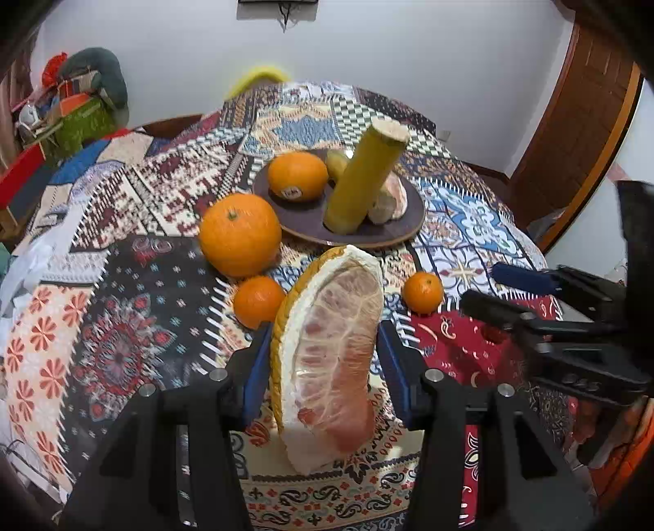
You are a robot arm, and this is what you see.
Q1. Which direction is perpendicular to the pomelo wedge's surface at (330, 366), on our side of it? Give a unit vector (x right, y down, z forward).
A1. [0.47, -0.12, -0.87]

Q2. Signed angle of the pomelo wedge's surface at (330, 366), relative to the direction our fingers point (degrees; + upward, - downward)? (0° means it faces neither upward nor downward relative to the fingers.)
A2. 24

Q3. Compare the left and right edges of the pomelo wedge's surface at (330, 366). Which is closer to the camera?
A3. Left

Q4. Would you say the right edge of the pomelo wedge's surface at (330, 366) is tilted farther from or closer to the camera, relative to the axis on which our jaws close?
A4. Farther

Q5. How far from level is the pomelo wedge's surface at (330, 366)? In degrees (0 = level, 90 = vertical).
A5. 37 degrees

